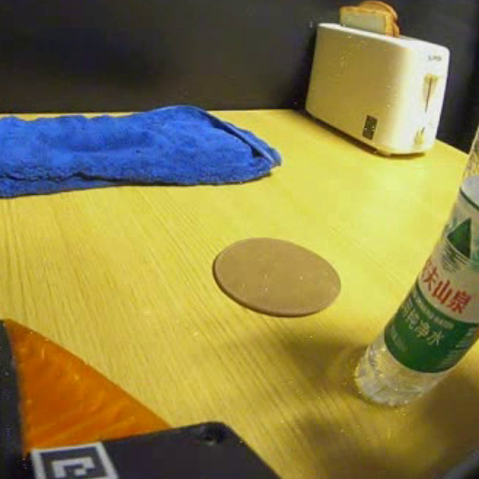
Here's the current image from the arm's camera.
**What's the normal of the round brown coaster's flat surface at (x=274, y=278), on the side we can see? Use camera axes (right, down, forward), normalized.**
x=0.25, y=-0.83, z=-0.51

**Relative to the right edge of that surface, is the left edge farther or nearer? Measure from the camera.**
nearer

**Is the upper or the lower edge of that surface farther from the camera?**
the upper edge

